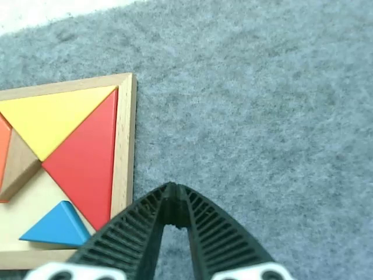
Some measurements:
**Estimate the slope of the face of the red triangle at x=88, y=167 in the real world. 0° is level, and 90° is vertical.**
1°.

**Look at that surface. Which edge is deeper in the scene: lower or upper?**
Upper.

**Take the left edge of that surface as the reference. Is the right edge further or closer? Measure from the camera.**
Closer.

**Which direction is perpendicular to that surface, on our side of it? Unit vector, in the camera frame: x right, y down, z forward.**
x=-0.20, y=-0.30, z=-0.93

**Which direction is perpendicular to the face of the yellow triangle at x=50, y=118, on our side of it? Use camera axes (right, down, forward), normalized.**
x=-0.20, y=-0.31, z=-0.93

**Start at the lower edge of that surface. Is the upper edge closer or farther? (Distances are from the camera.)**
Farther.

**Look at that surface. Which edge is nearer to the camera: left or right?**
Right.

